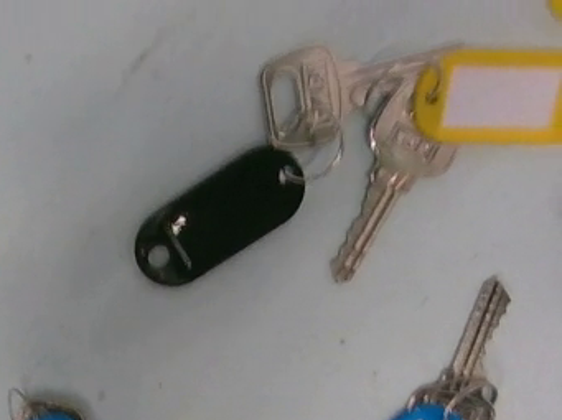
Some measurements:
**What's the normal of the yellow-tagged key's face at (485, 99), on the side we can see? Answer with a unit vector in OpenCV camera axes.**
(0.37, 0.02, -0.93)

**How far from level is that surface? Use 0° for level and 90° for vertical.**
2°.

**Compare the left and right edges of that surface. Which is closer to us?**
Left.

